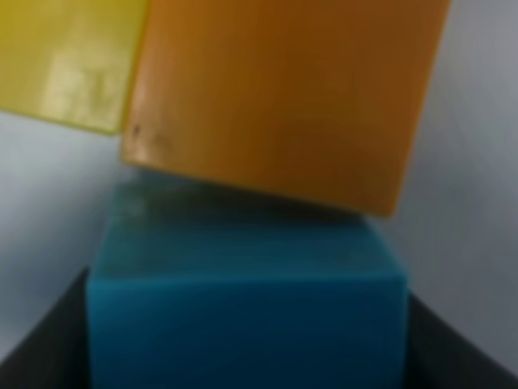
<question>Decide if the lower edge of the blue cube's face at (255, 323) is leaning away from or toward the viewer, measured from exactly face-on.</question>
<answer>away</answer>
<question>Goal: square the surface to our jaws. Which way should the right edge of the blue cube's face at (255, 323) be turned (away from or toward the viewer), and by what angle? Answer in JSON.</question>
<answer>{"turn": "none", "degrees": 0}</answer>
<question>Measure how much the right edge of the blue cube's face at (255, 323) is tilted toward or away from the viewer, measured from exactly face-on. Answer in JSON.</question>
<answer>{"direction": "away", "degrees": 7}</answer>
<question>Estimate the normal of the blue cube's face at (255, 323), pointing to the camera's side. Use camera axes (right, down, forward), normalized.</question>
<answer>[0.12, 0.25, -0.96]</answer>
